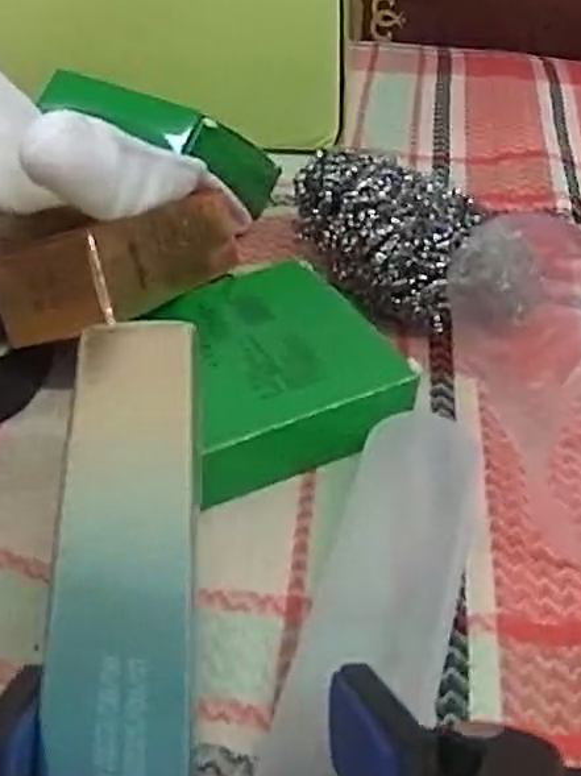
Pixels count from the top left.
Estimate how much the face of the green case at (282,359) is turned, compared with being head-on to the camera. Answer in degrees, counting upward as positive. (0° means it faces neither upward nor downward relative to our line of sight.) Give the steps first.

Normal (right, down, forward): [0.04, -0.75, -0.66]
Result: 50

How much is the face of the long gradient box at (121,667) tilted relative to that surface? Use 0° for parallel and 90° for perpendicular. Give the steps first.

Normal (right, down, forward): [0.06, -0.69, -0.72]
Other normal: [0.04, -0.75, -0.66]
Result: 5 degrees

